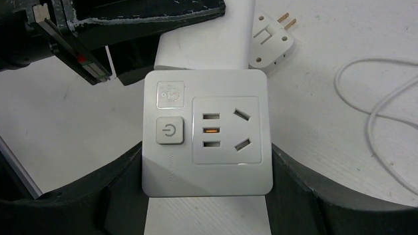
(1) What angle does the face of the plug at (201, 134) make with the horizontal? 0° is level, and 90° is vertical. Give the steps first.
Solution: Normal (right, down, forward): [-0.02, -0.12, -0.99]
Up: [-0.33, -0.29, -0.90]
Result: 21°.
